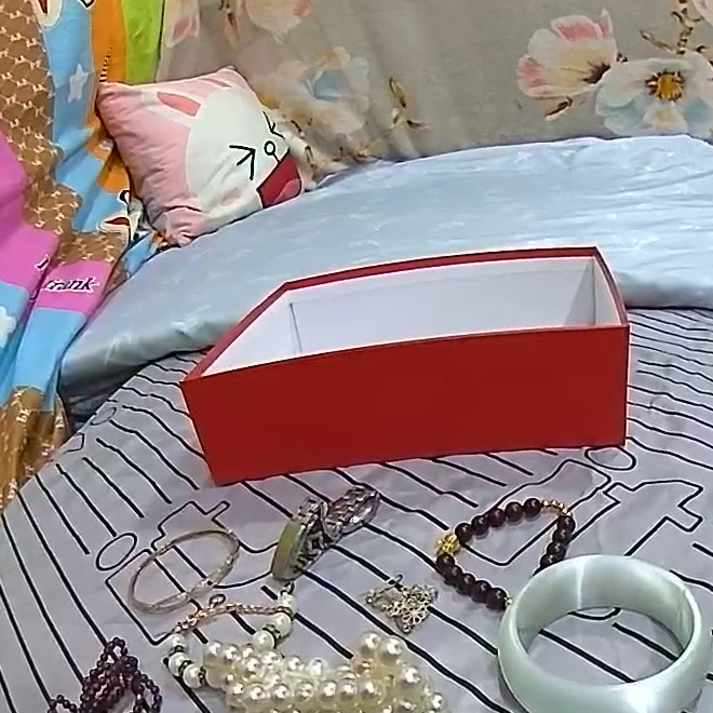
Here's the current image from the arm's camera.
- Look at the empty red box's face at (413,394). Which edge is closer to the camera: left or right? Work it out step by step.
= Normal (right, down, forward): [-0.20, 0.41, -0.89]
Result: right
